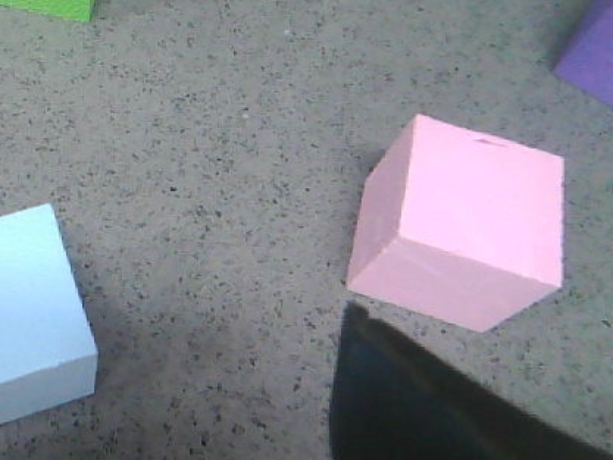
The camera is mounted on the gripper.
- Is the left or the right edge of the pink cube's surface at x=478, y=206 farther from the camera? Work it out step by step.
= Normal (right, down, forward): (0.28, -0.43, -0.86)
Result: the right edge
